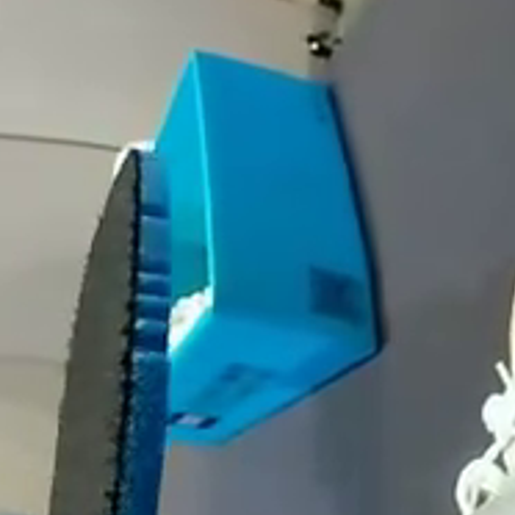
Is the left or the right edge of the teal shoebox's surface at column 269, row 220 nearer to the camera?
The left edge.
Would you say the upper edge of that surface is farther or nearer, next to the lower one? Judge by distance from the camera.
Farther.
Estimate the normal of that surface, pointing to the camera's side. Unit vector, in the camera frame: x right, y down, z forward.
[0.43, -0.49, -0.76]
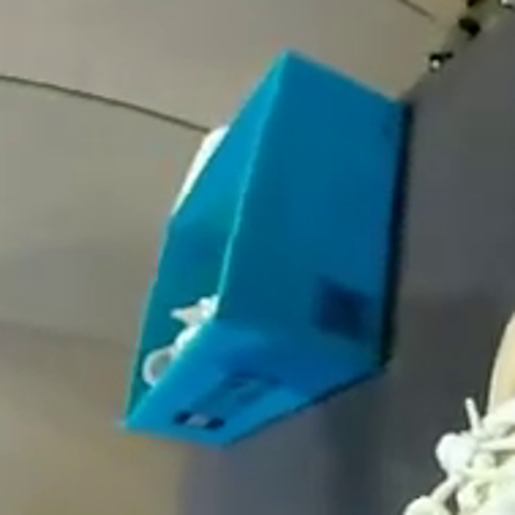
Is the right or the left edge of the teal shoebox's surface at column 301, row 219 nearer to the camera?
The left edge.
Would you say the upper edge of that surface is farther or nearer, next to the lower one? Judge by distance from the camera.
Farther.
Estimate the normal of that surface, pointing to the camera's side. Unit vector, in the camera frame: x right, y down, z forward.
[0.40, -0.42, -0.81]
